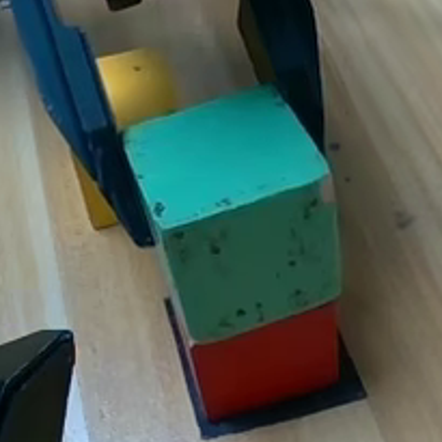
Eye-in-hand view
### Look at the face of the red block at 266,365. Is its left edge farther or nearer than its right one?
nearer

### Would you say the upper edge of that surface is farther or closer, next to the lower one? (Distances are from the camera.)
closer

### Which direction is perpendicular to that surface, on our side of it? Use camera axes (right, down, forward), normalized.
[0.26, 0.64, -0.72]

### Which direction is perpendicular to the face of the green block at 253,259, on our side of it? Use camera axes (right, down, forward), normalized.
[0.27, 0.60, -0.76]

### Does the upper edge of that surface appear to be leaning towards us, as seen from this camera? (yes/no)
yes

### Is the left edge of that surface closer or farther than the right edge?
closer

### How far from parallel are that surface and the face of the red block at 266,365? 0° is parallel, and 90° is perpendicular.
4°

